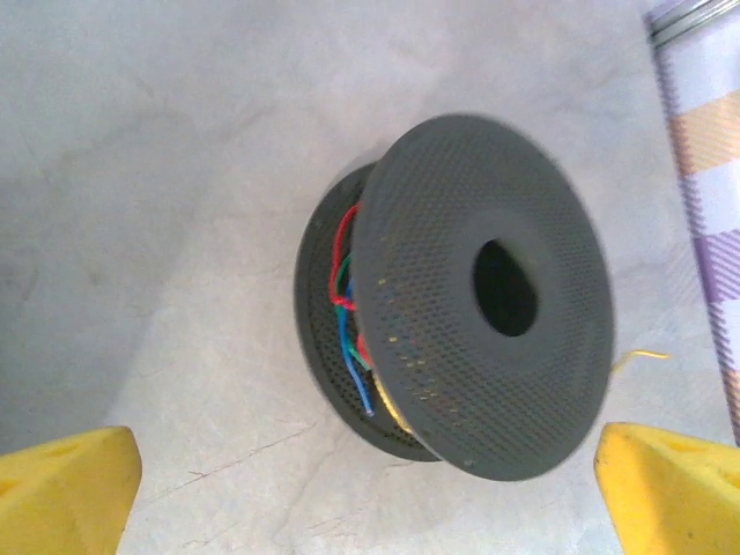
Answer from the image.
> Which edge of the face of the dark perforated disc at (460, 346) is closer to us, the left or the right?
The left edge.
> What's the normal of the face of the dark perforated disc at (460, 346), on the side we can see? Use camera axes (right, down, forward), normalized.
[0.55, -0.18, -0.82]
